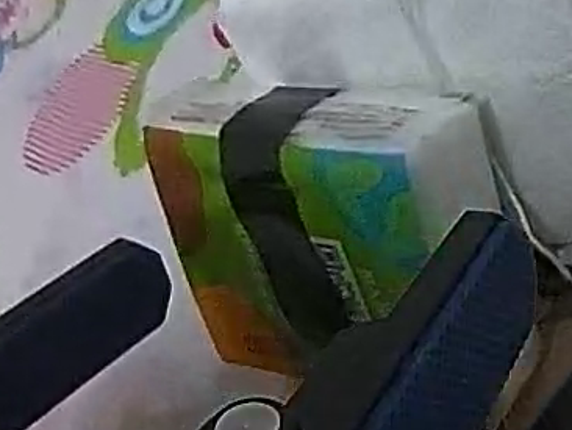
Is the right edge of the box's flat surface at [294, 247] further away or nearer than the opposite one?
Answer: nearer
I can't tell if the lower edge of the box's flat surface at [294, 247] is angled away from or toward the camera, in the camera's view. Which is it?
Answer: away from the camera
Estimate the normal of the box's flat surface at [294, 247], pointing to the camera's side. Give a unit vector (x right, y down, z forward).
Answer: [-0.65, 0.49, -0.57]
